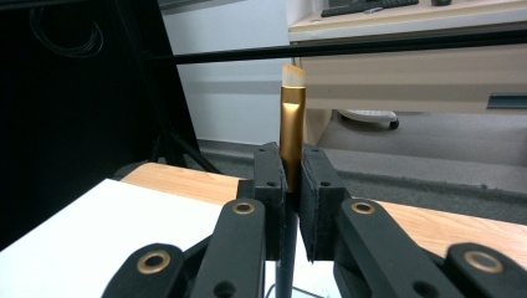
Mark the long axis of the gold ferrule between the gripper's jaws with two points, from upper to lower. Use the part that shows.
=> 294,87 and 291,191
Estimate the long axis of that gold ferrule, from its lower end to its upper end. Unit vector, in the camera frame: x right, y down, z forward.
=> (0.01, -0.97, -0.24)
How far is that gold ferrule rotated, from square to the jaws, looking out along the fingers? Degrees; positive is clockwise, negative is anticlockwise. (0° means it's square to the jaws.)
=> 0
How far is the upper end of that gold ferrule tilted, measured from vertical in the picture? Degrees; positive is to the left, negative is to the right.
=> -2
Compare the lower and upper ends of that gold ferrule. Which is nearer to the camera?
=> the upper end
